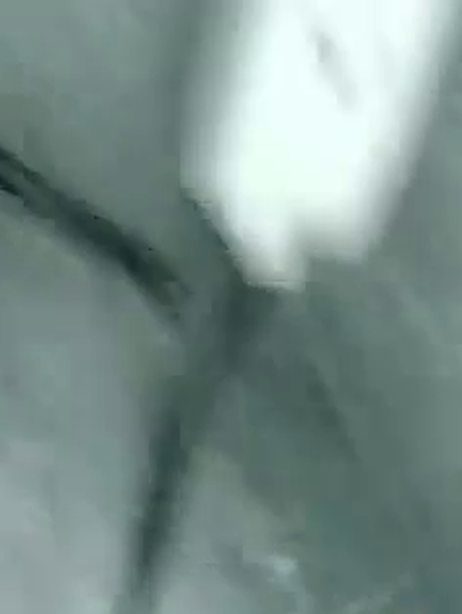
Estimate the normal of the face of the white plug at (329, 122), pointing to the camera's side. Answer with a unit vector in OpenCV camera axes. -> x=0.34, y=0.14, z=-0.93
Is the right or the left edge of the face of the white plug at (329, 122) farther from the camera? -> Right.
